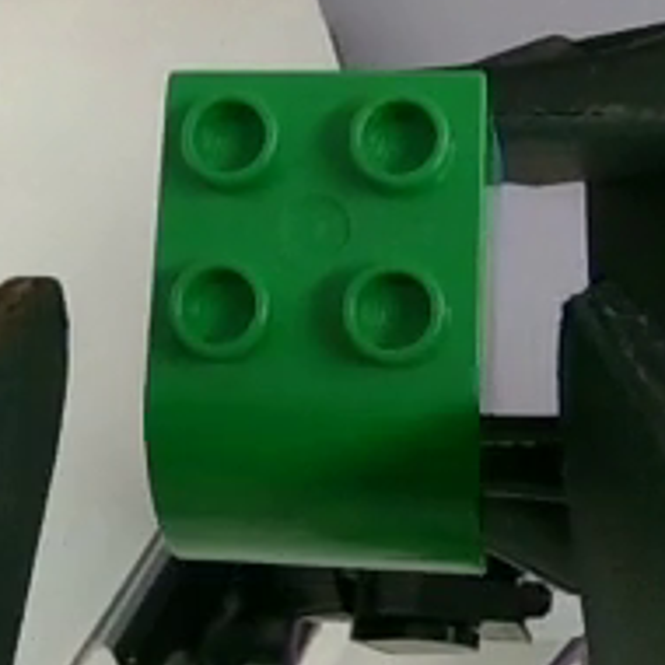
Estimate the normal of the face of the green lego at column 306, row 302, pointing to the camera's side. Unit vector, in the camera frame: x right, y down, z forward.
(-0.11, -0.12, -0.99)
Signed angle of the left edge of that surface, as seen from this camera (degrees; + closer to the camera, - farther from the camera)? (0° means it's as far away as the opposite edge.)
-8
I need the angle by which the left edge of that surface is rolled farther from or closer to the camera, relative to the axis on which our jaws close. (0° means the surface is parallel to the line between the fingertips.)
5° farther.
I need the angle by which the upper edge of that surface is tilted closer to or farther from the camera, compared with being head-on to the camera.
8° farther.
